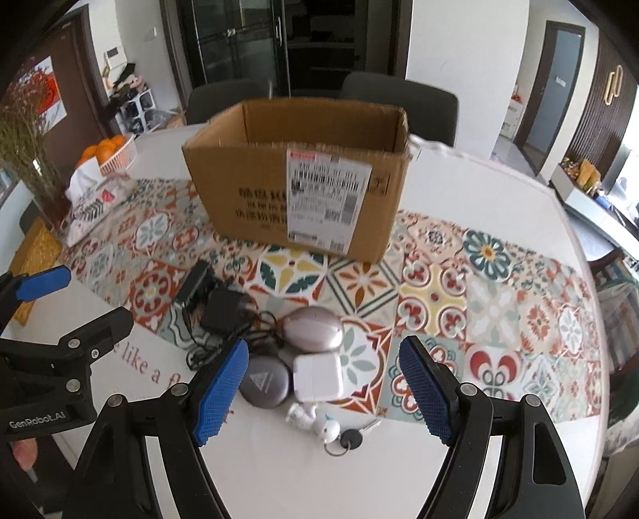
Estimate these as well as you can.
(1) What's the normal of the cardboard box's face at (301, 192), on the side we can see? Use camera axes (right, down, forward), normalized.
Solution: (-0.27, 0.79, -0.56)
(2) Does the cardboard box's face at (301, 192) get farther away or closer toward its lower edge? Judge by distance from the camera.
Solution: Farther away.
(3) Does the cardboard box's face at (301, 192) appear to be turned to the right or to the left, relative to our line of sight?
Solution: To the left.
